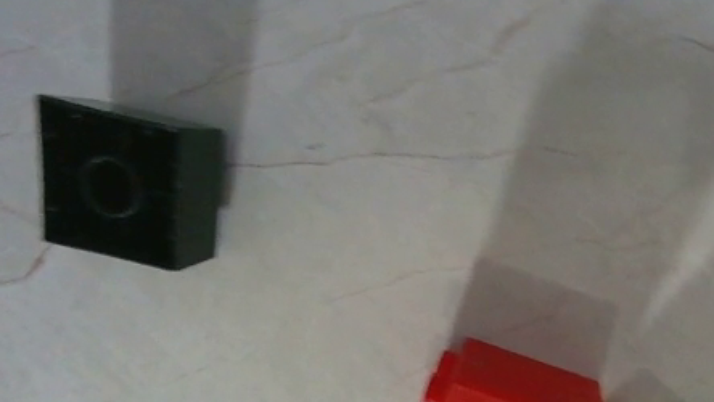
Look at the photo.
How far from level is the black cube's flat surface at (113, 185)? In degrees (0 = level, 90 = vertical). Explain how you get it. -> Normal (right, down, forward): (-0.29, 0.10, -0.95)
Up: (-0.28, 0.10, -0.95)
Result: 0 deg
